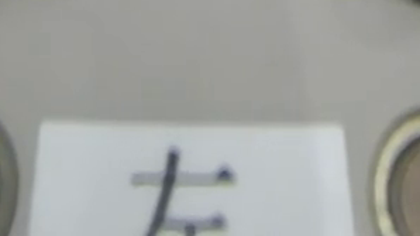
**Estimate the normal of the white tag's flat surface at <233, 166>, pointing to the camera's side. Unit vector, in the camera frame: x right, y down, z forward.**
[0.05, -0.16, -0.99]

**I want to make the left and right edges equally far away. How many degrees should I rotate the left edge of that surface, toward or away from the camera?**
Turn it 4 degrees away from the camera

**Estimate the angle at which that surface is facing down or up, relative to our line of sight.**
7 degrees up

